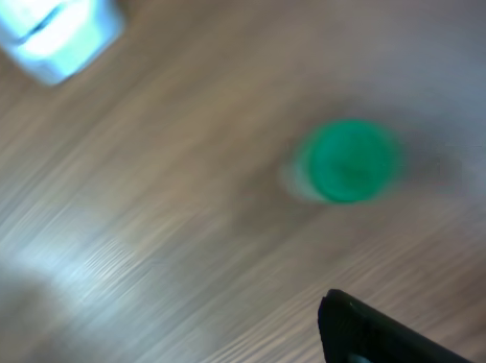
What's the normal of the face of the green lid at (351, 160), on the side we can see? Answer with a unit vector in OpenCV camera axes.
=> [0.04, -0.11, -0.99]
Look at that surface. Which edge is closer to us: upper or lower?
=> Lower.
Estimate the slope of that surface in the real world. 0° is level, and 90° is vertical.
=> 4°.
